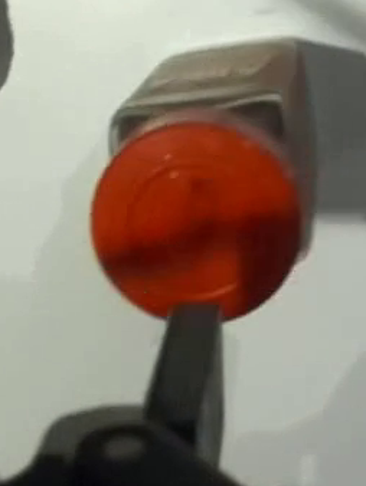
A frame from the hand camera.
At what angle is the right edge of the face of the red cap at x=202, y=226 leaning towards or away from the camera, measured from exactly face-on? 10° towards the camera
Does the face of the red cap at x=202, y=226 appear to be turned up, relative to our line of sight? no
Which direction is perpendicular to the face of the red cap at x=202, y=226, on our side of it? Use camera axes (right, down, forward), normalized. [-0.17, 0.31, -0.93]
